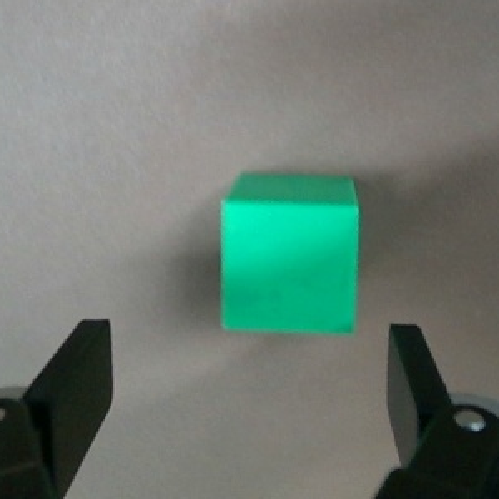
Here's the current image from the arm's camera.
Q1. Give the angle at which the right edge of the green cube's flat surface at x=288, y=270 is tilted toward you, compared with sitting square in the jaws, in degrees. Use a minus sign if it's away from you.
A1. 3

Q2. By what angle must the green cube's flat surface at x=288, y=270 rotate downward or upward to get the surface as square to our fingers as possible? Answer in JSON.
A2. {"turn": "up", "degrees": 1}

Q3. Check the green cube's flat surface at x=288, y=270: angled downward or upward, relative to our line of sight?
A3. down

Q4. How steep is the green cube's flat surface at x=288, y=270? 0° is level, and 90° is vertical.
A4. 1°

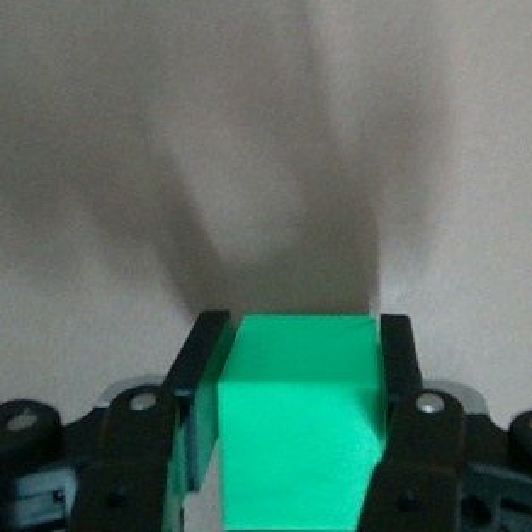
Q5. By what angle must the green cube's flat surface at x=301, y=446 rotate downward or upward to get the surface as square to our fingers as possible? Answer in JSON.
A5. {"turn": "up", "degrees": 7}

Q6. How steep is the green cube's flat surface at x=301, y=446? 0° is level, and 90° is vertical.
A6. 8°

